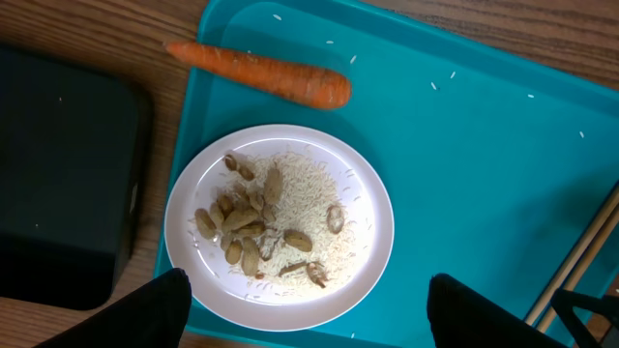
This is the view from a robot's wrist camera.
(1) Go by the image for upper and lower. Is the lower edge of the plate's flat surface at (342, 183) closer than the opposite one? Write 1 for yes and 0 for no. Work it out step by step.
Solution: Normal (right, down, forward): [0.05, 0.27, -0.96]
Result: 0
